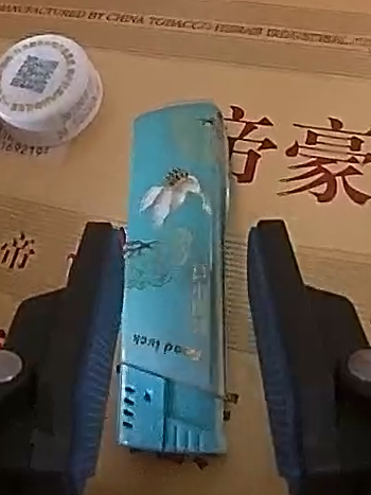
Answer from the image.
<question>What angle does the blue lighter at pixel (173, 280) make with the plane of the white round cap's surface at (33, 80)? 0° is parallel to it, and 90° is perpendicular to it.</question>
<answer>0°</answer>
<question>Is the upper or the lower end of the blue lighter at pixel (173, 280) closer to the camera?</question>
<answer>lower</answer>
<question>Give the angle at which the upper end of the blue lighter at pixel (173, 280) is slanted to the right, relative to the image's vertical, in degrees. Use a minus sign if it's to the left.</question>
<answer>0</answer>
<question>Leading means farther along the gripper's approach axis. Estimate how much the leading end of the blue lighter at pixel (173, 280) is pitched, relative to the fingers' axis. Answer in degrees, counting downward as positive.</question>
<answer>-39</answer>
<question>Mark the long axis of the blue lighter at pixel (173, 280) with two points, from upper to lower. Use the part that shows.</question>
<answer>(173, 101) and (175, 458)</answer>
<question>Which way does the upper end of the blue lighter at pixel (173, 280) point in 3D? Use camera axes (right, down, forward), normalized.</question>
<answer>(-0.01, -0.93, 0.36)</answer>
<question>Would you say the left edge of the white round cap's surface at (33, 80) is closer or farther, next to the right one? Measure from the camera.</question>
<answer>farther</answer>
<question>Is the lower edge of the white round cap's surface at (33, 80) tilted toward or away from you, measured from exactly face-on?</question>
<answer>toward</answer>
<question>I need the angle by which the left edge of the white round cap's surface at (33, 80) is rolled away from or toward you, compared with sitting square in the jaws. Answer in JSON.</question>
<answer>{"direction": "away", "degrees": 9}</answer>
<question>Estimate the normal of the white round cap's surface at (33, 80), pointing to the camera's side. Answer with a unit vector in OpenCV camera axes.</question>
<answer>(-0.17, -0.35, -0.92)</answer>
